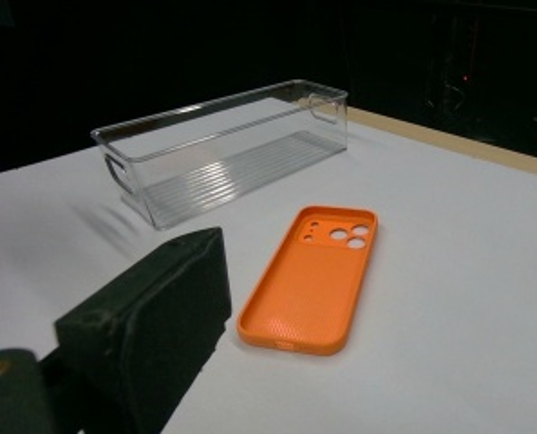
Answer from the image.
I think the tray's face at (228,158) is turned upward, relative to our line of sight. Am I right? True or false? False
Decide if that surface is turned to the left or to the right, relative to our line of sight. To the right
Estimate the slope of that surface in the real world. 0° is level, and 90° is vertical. 90°
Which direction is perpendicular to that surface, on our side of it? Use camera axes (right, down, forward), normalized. [0.58, 0.37, -0.73]
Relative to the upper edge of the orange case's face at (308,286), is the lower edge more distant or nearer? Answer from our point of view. Nearer
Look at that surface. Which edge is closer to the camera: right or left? The right edge
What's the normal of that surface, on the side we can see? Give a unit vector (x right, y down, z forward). [-0.15, -0.83, -0.55]
